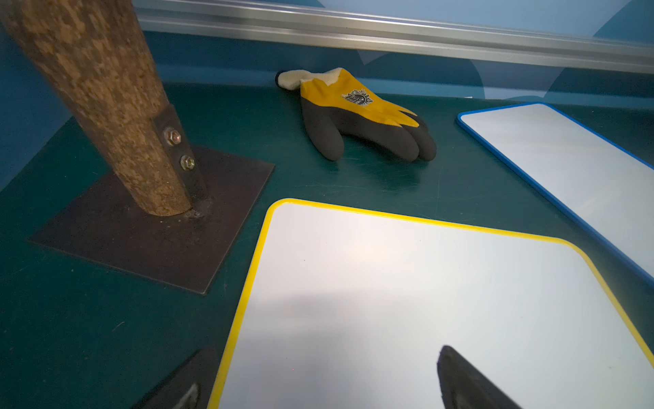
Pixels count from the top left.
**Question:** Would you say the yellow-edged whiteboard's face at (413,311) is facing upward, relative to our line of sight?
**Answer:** yes

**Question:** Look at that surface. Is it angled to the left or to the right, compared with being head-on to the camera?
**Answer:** right

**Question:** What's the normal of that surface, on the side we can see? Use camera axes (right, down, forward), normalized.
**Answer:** (0.10, -0.65, -0.76)

